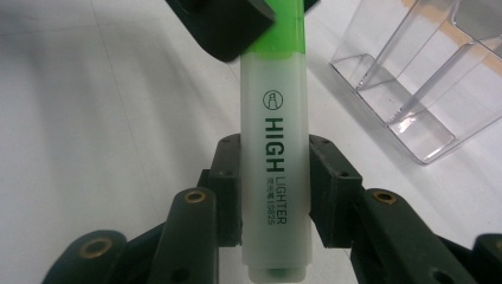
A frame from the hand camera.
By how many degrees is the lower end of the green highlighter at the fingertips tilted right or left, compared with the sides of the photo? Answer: 1° right
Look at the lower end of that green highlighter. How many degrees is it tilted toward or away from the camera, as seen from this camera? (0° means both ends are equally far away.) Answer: 7° away from the camera
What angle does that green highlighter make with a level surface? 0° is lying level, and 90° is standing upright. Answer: 38°
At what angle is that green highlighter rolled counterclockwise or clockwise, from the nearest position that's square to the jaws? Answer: 2° counterclockwise
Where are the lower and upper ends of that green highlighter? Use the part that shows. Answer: (x=278, y=283) and (x=275, y=0)
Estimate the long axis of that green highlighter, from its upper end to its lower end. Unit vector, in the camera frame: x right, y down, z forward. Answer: (0.02, 1.00, 0.09)
